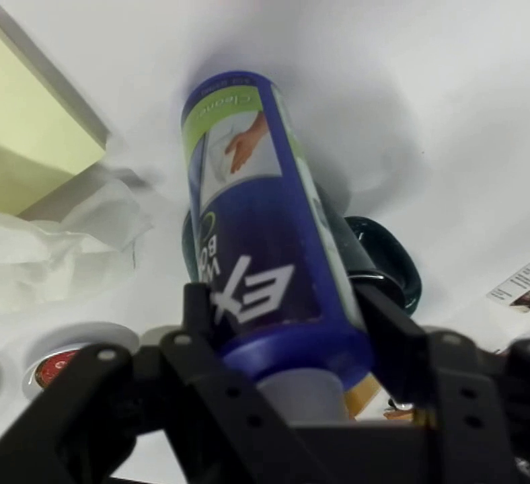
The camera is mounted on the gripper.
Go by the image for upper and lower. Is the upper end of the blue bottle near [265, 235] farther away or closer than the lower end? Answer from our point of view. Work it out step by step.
Ends: upper [217, 75]; lower [314, 397]
Axis, lower to upper (right, down, forward): x=-0.22, y=-0.74, z=0.63
Result: Farther away.
